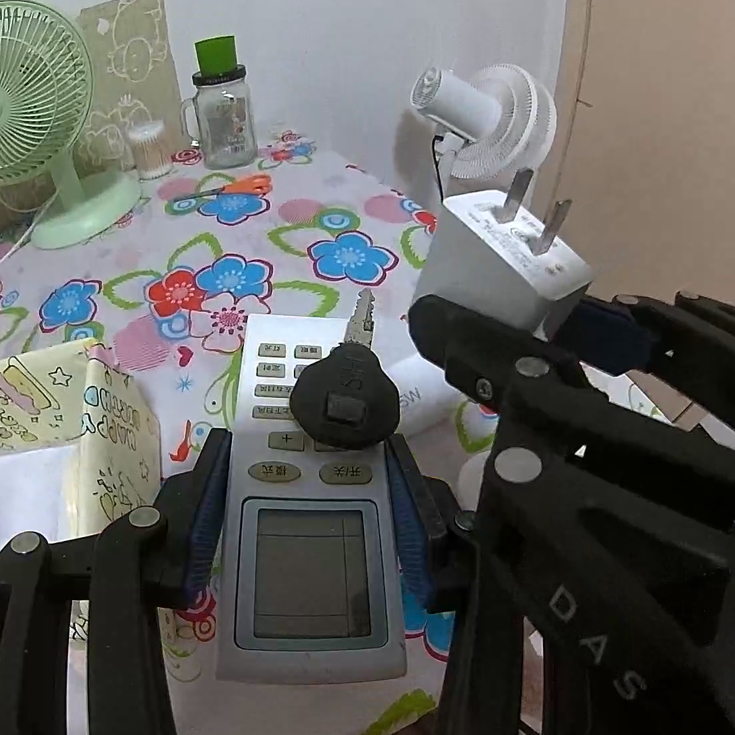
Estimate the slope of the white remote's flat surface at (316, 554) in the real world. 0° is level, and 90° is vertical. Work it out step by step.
Normal (right, down, forward): [0.18, -0.63, -0.75]
Up: [0.06, -0.60, -0.80]
Result: 8 degrees.
